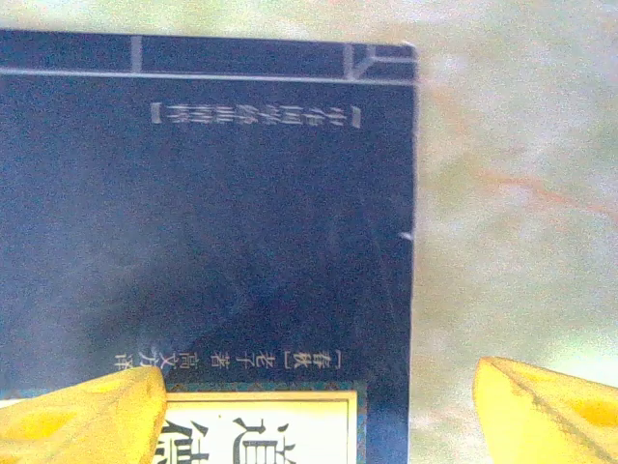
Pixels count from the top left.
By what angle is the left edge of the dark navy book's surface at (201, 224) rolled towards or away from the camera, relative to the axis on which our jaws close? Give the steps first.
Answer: Normal (right, down, forward): (0.08, 0.11, -0.99)
Line between the fingertips: (1.00, -0.03, -0.02)
Result: Towards by 6 degrees.
